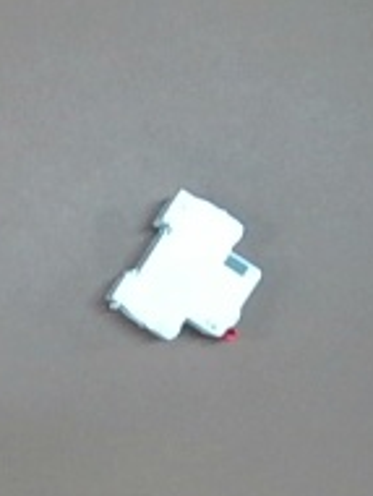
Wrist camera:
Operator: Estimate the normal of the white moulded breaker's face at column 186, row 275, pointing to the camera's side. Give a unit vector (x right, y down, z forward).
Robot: x=0.19, y=-0.05, z=-0.98
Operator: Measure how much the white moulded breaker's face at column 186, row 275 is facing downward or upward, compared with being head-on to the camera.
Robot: 1 degree up.
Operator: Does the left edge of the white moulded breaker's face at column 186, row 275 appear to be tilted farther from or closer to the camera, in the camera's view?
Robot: Closer.
